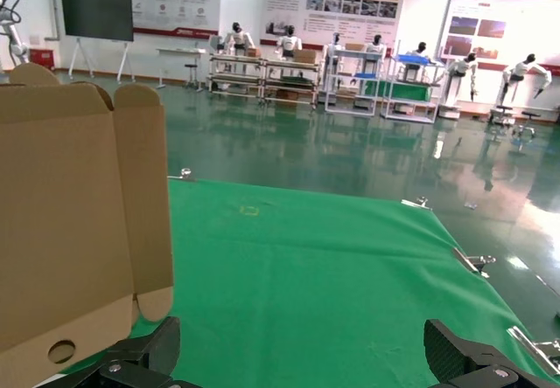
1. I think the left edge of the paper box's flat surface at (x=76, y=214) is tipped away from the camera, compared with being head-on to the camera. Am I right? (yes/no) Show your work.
Normal (right, down, forward): x=0.64, y=0.37, z=-0.67
Result: No.
